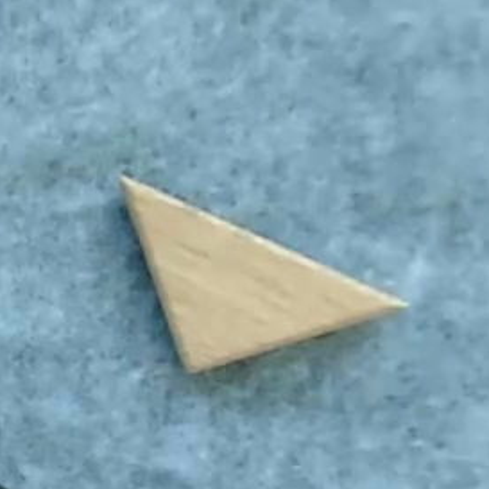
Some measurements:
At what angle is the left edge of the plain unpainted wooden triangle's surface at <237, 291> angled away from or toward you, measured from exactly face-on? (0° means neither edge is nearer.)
6° toward

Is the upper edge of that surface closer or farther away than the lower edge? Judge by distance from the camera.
farther away

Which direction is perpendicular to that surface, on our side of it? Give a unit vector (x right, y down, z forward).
[0.10, -0.21, -0.97]

